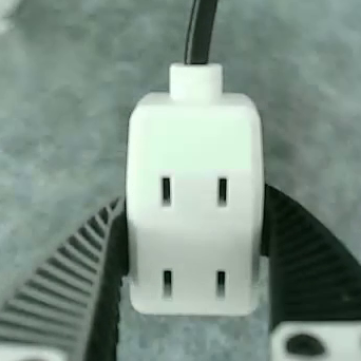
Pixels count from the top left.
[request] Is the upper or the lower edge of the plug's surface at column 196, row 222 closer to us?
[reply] Upper.
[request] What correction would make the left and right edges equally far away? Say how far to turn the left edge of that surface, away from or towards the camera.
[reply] Turn it towards the camera by 4°.
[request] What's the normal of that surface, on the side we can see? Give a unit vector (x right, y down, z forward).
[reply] [-0.10, 0.28, -0.95]
